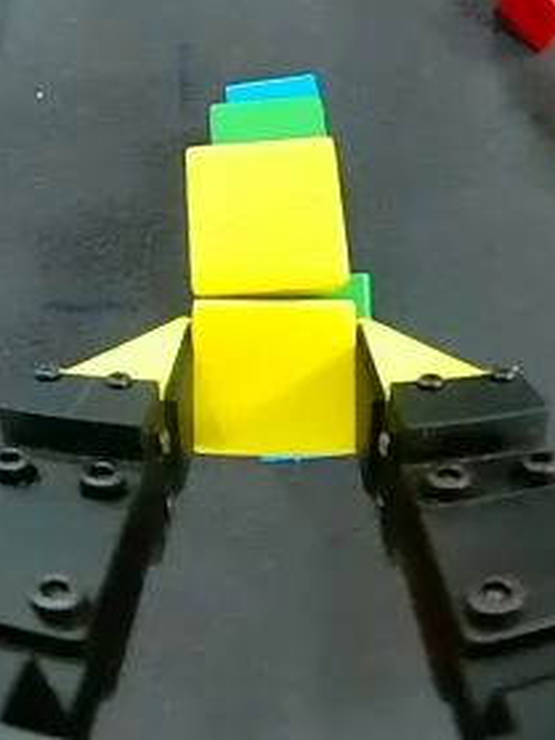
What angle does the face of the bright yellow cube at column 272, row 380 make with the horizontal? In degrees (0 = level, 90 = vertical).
9°

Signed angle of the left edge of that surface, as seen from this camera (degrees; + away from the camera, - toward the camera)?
0

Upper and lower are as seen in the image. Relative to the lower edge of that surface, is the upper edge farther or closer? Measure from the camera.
closer

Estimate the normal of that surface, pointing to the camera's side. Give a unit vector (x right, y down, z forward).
x=0.01, y=0.22, z=-0.98

